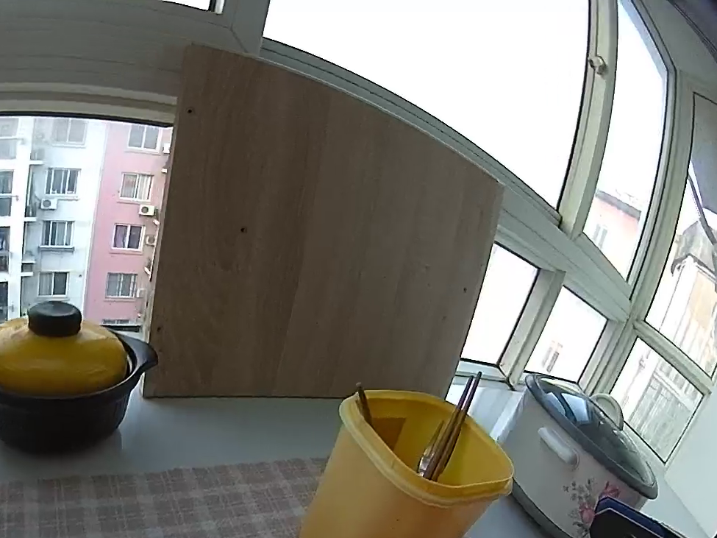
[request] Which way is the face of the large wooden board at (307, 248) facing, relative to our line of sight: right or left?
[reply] right
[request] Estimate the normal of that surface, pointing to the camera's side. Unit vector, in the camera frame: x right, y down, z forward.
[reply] (0.63, 0.22, -0.75)
